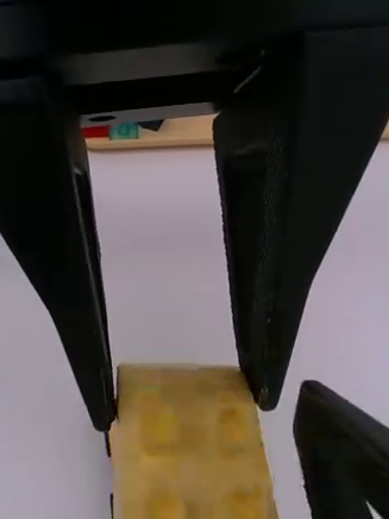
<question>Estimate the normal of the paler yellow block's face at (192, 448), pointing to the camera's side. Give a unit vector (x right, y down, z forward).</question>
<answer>[0.08, -0.67, -0.74]</answer>
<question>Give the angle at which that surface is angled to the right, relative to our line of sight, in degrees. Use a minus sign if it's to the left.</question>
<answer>5</answer>
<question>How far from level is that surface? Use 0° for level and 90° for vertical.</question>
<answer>4 degrees</answer>
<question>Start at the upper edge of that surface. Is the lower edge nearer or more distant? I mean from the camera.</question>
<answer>nearer</answer>
